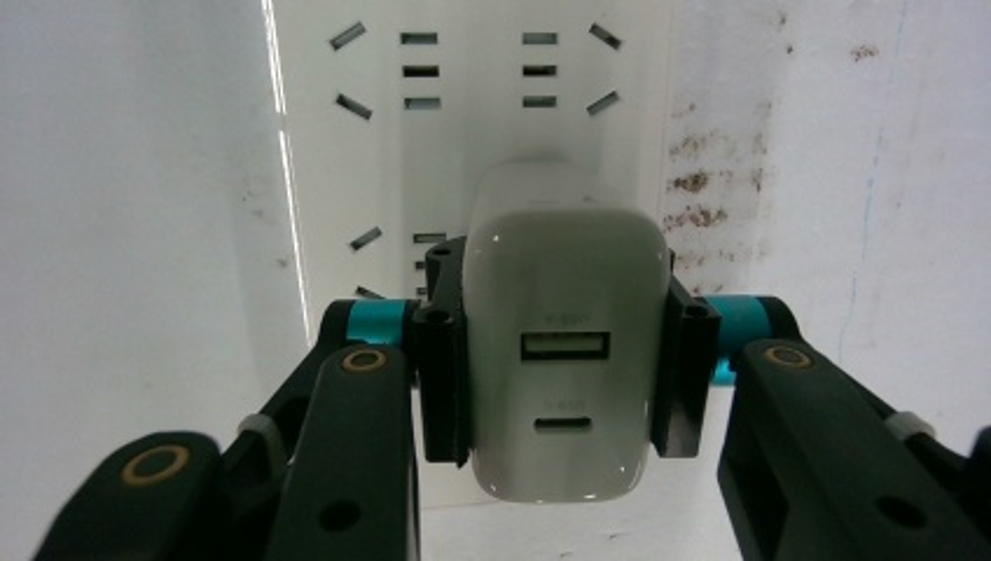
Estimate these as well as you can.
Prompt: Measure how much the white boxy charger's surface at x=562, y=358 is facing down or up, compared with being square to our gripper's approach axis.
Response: 2 degrees down

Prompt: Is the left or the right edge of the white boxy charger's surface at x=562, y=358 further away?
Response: the right edge

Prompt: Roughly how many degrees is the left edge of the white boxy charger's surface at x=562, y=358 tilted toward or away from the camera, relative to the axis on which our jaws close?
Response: 4 degrees toward the camera

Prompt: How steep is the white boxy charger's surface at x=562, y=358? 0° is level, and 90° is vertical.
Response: 3 degrees

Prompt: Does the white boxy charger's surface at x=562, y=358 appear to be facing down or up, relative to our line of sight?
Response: down

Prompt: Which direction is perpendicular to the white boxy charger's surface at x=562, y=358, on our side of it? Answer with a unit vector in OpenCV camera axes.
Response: x=0.07, y=0.34, z=-0.94

